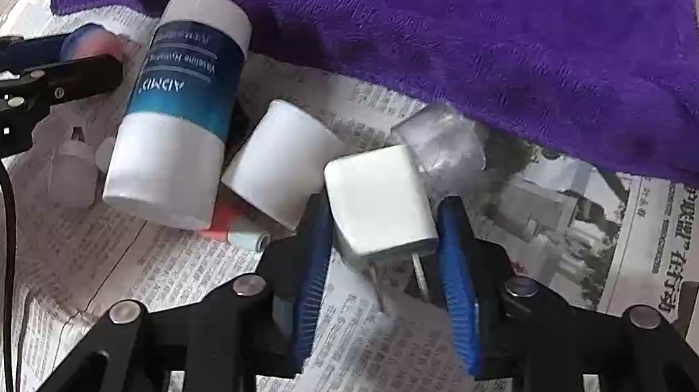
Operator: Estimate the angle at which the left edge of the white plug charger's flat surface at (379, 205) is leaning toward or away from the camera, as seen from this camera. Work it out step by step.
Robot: Normal (right, down, forward): x=-0.16, y=-0.27, z=-0.95
Result: Away from the camera by 6 degrees
